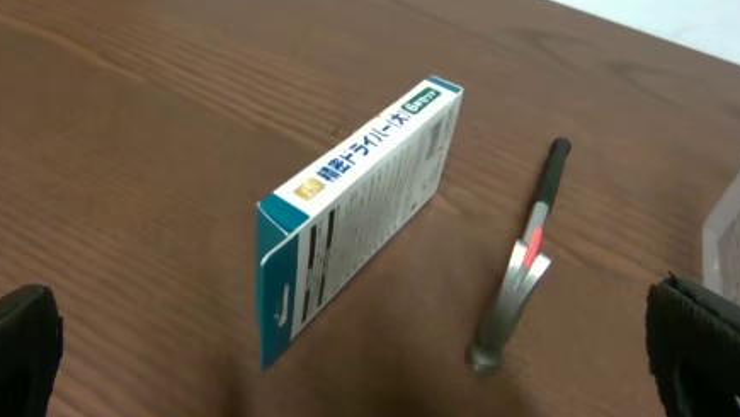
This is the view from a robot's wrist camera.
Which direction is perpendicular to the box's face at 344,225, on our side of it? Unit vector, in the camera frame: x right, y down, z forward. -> x=0.80, y=0.49, z=-0.34
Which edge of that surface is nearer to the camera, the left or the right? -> The left edge
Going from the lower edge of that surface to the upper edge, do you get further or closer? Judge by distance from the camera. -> Closer
